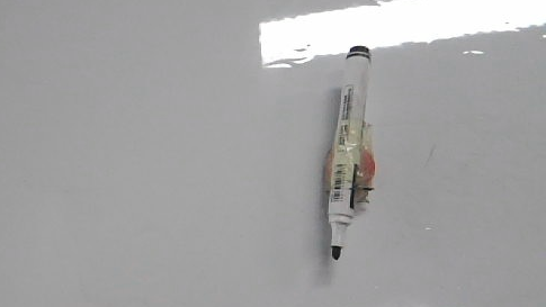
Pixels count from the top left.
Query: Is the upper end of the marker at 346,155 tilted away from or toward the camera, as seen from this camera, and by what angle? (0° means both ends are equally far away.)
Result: 21° away from the camera
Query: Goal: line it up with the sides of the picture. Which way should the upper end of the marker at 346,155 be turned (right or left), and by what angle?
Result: turn it 6° left
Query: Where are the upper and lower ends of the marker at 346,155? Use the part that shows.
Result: 359,46 and 335,259
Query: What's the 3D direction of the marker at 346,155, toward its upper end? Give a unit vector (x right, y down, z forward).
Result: x=0.12, y=-0.94, z=0.33
